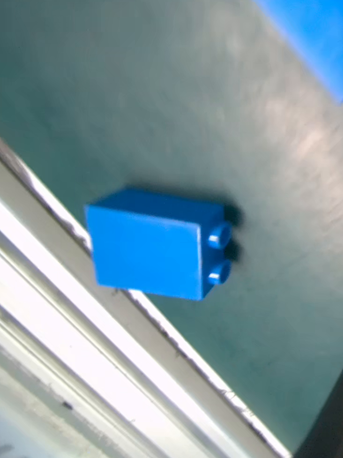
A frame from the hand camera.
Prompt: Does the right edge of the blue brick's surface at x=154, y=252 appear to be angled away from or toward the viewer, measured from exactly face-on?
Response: Toward.

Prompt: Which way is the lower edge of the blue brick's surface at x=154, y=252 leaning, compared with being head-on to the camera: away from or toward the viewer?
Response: Away.

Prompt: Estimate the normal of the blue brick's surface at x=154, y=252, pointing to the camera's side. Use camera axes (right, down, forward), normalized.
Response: [-0.53, 0.41, -0.74]

